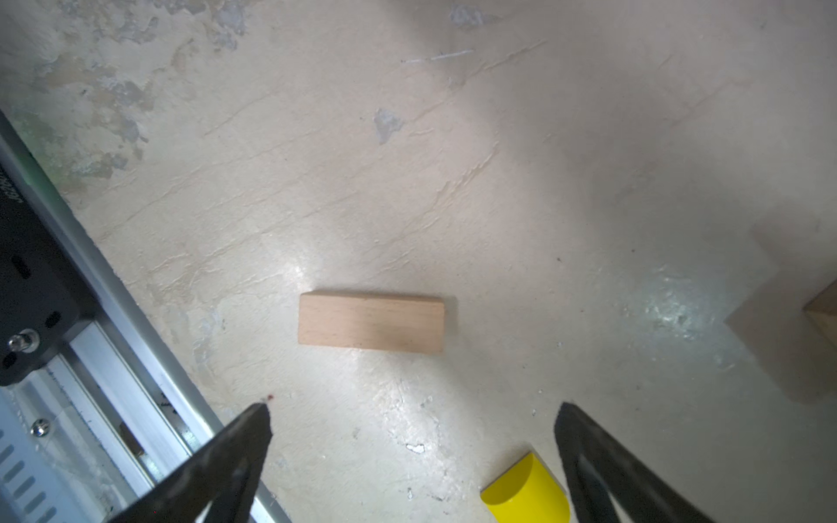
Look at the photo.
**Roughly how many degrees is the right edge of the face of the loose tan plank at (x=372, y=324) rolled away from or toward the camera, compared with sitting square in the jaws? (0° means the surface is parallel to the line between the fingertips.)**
toward by 5°

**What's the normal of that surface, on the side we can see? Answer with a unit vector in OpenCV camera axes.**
[-0.05, 0.01, -1.00]

